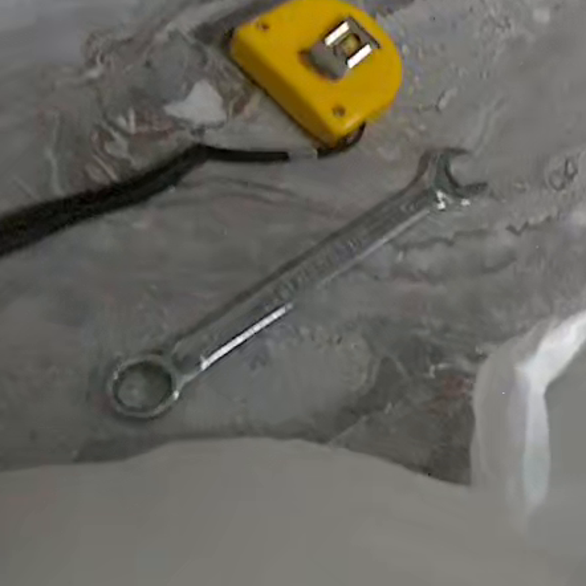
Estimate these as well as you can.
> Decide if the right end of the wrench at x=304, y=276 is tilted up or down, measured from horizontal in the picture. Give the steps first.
Ends: right x=468, y=162; left x=111, y=410
Result: up
